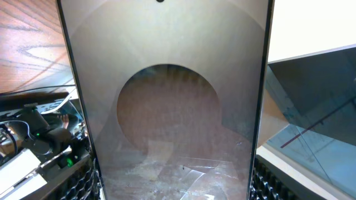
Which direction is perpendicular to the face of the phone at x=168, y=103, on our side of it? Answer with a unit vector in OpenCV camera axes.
[-0.04, 0.29, -0.96]
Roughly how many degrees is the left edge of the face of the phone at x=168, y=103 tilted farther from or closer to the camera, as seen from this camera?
6 degrees farther from the camera
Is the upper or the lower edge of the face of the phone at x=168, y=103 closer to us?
The upper edge
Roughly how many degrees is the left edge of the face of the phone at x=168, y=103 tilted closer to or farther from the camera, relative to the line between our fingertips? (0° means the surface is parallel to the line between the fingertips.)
2 degrees farther from the camera
